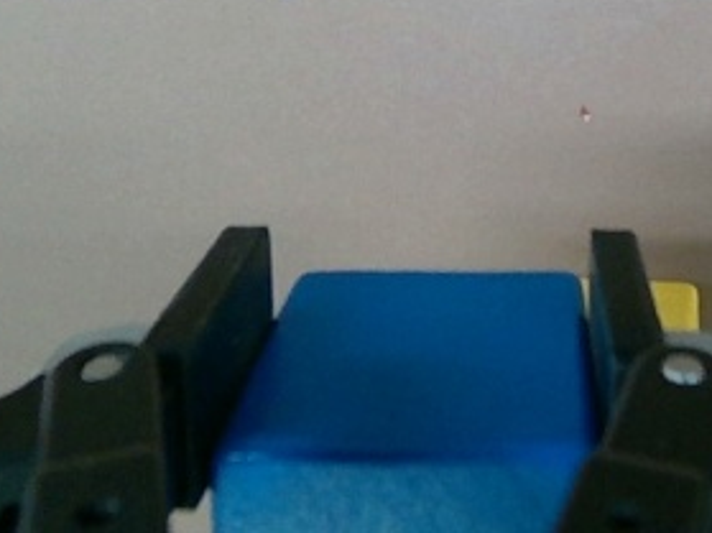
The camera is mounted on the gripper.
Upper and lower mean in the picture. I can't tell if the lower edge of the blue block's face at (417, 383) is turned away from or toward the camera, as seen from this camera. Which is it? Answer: Toward
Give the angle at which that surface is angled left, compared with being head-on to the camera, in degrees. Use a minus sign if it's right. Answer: 4
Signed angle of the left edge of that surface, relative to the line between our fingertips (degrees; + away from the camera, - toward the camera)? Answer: 0
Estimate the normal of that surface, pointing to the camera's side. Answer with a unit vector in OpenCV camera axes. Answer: [-0.05, -0.90, -0.43]
